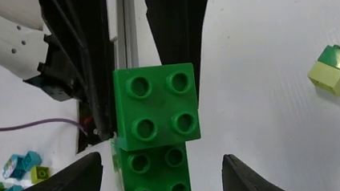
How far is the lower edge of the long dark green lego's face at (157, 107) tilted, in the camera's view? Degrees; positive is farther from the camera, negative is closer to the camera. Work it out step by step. Normal (right, down, forward): (0.28, -0.10, -0.96)
Result: -4
